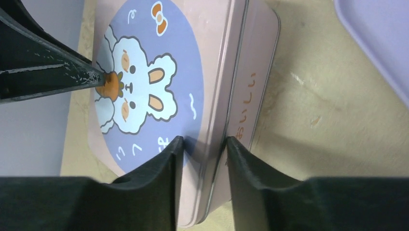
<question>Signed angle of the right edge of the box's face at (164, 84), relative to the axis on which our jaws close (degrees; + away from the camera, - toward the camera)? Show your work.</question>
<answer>Normal (right, down, forward): [-0.65, 0.07, -0.76]
Line between the fingertips: [1.00, 0.00, -0.02]
Result: -39</answer>
